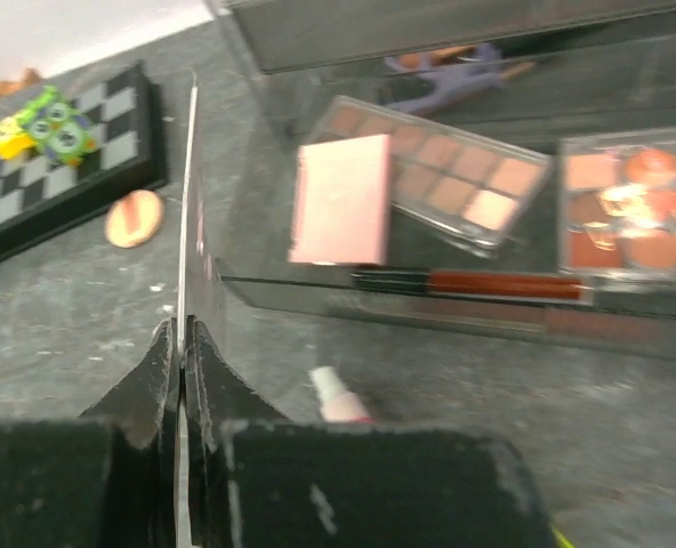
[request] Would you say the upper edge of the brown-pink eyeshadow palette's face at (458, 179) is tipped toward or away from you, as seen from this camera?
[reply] Away from me.
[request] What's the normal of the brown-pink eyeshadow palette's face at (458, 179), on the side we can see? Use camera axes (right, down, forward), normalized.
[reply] x=-0.25, y=-0.36, z=-0.90
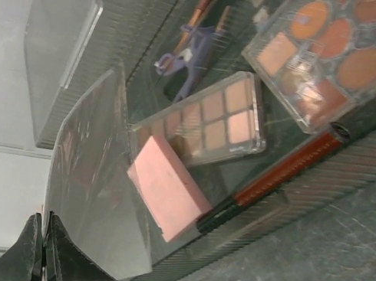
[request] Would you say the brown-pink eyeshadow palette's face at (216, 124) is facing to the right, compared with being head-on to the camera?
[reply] No.
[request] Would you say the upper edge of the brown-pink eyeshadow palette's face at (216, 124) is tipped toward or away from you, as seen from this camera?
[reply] Away from me.
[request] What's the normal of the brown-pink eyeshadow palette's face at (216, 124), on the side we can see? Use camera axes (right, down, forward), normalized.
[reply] x=-0.74, y=-0.09, z=-0.67
